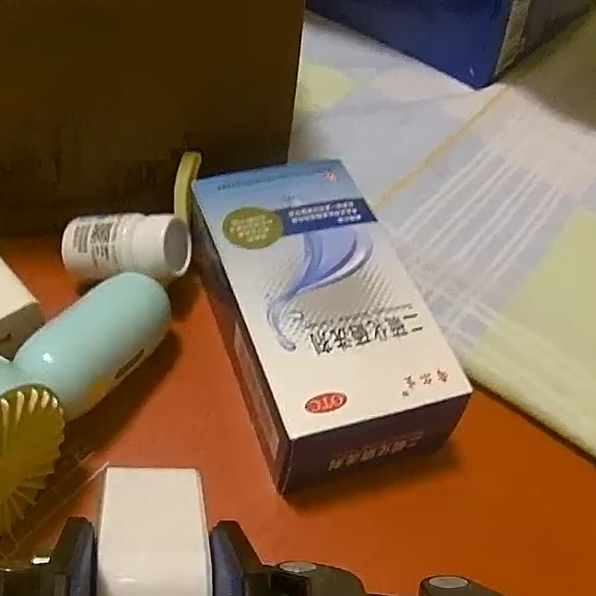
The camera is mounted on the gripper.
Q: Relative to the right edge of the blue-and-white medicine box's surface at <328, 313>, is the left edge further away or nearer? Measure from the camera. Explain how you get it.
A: Normal (right, down, forward): [0.12, -0.64, -0.76]
Result: nearer
